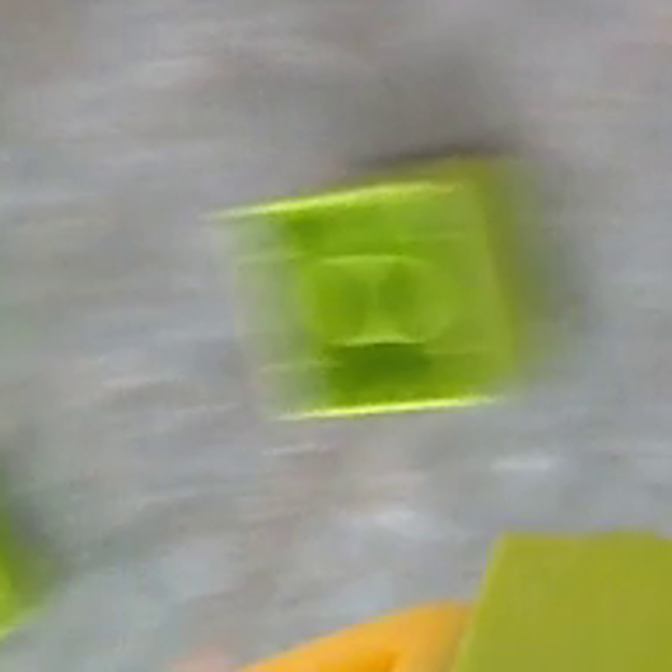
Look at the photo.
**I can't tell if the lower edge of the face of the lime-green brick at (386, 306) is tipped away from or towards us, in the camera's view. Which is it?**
away

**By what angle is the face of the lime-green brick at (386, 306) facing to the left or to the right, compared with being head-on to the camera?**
left by 28 deg

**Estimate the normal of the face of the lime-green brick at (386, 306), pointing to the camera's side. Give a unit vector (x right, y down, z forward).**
(-0.47, 0.33, -0.81)

